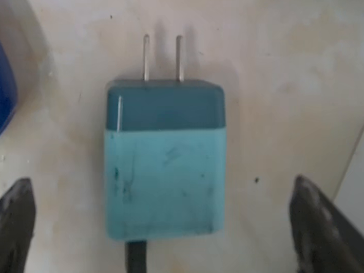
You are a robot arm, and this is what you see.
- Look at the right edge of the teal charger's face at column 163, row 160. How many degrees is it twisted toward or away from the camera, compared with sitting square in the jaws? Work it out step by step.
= Normal (right, down, forward): (0.20, 0.22, -0.95)
Line between the fingertips: (1.00, 0.00, 0.05)
Result: Away from the camera by 9°
